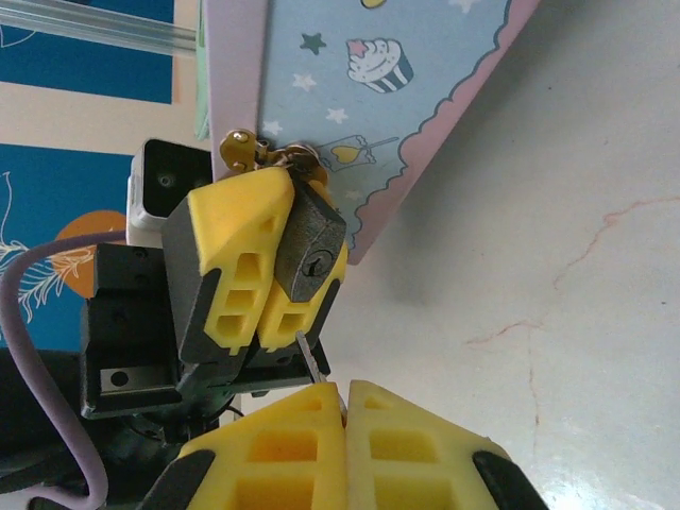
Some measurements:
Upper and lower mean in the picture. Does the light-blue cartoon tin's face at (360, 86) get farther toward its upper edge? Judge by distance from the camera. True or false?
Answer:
False.
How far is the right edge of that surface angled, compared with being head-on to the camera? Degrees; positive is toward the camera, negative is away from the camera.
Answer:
2
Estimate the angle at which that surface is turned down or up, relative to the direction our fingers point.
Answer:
34° down.
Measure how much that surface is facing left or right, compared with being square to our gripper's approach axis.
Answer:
3° left.
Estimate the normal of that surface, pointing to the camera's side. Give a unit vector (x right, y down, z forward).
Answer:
[-0.06, 0.87, -0.49]
